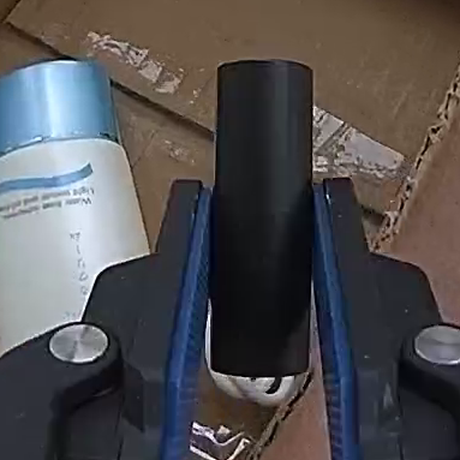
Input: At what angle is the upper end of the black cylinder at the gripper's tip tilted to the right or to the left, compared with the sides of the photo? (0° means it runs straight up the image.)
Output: 0 degrees.
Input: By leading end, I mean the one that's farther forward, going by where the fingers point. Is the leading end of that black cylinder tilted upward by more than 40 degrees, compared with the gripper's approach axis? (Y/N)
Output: Y
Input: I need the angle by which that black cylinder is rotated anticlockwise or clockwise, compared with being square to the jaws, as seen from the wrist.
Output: 0 degrees.
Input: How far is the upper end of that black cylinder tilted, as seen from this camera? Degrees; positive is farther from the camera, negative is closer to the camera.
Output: 2
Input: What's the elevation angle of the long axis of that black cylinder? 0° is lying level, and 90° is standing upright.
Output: 16 degrees.
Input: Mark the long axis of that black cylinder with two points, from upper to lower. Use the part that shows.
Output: (261, 60) and (260, 376)
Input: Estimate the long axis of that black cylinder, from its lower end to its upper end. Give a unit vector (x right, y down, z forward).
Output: (0.01, -1.00, 0.02)
